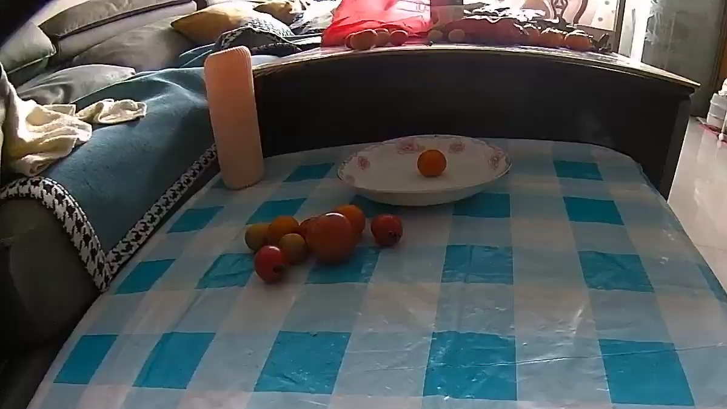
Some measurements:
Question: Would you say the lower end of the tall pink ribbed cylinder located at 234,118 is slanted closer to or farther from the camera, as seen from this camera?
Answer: farther

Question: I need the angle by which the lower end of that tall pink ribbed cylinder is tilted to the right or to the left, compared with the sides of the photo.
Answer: right by 8 deg

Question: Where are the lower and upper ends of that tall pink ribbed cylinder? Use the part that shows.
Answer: 246,187 and 225,50

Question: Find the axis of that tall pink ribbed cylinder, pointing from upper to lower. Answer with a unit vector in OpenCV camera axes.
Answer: [0.09, 0.90, 0.43]

